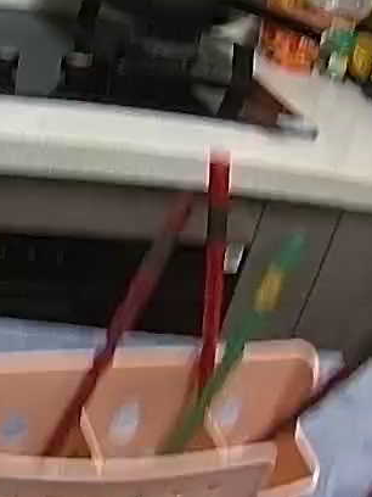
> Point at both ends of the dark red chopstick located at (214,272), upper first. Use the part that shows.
(220,153) and (204,392)
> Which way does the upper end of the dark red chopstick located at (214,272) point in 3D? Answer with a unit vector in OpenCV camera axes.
[0.04, -0.87, -0.49]
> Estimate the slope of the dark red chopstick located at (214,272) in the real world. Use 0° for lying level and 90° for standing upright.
76 degrees
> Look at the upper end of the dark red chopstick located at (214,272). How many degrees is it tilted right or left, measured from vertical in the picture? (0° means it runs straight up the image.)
4 degrees right
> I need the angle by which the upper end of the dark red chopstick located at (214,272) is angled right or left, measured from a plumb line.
14 degrees left
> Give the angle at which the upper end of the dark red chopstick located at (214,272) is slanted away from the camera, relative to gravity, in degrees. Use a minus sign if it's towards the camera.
-3
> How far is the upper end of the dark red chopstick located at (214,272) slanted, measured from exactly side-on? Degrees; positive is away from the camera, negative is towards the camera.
-32
